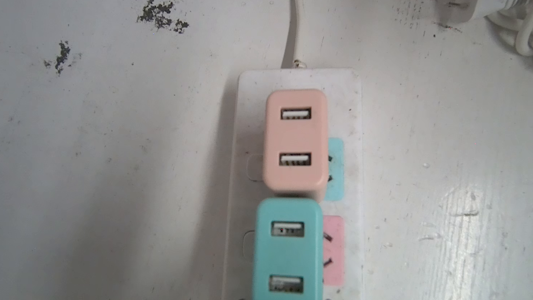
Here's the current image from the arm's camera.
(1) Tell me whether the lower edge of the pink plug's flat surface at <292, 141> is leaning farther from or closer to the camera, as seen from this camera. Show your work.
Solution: Normal (right, down, forward): x=-0.17, y=-0.36, z=-0.92
Result: Closer.
